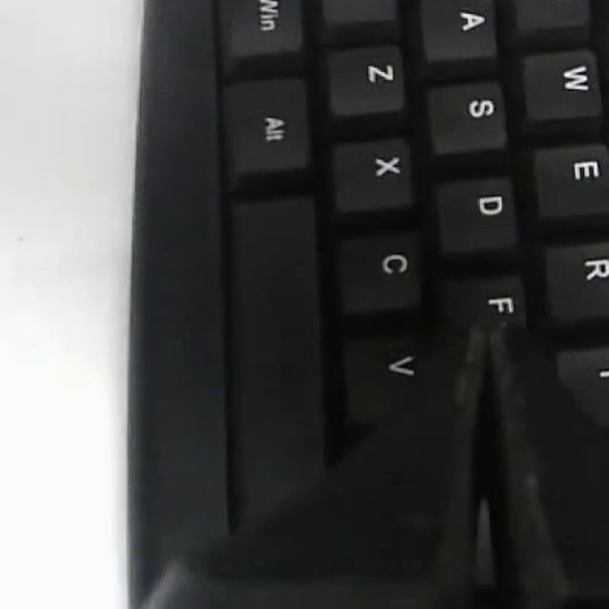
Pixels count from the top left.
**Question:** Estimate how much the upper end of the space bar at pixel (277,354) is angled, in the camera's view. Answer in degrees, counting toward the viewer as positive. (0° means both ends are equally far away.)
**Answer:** -1

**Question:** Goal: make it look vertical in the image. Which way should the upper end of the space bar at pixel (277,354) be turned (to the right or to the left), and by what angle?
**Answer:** Turn it right by 1°

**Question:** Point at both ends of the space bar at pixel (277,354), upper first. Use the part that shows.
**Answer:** (275,200) and (279,522)

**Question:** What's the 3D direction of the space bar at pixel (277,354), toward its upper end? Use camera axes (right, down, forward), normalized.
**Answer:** (-0.04, -1.00, 0.07)

